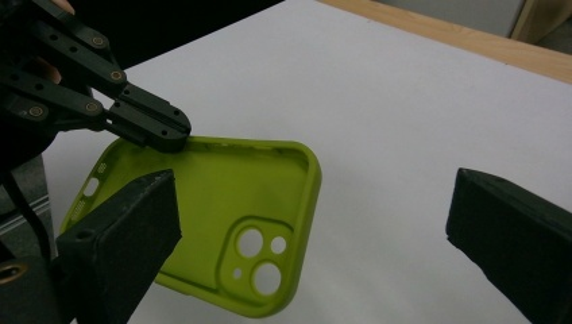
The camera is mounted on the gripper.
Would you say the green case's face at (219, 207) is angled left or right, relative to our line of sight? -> Left
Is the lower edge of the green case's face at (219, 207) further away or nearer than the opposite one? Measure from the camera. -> Nearer
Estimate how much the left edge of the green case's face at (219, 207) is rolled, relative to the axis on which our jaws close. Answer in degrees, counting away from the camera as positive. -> 23
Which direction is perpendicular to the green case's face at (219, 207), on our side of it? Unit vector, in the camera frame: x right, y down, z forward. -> [-0.38, -0.42, -0.82]
